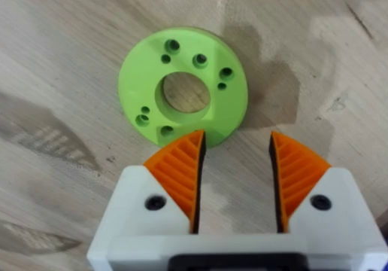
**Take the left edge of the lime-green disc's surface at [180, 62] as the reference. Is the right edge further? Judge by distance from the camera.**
nope

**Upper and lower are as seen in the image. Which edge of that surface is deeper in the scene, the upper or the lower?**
the lower edge

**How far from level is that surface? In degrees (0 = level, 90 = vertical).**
1 deg

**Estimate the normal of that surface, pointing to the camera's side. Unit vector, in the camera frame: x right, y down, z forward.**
[-0.13, 0.50, -0.86]

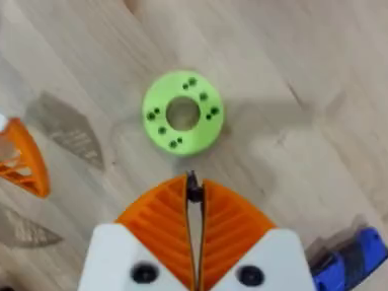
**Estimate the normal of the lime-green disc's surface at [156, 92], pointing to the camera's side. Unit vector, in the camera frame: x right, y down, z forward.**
[0.01, 0.14, -0.99]

